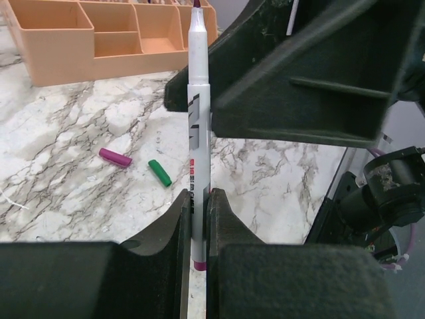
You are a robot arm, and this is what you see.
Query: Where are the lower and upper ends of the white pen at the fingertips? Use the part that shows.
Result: (x=199, y=270) and (x=198, y=0)
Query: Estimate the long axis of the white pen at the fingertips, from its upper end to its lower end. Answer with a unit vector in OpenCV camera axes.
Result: (-0.01, 0.97, 0.25)
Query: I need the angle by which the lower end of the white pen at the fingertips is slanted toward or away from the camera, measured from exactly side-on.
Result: 13° away
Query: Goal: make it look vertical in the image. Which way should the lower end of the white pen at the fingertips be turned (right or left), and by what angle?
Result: 0°
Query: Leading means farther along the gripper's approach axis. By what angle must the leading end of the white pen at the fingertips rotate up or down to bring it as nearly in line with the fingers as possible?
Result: turn it 55° down
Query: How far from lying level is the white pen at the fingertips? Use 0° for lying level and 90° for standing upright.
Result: 47°
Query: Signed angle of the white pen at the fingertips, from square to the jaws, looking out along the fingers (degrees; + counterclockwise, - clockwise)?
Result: -1
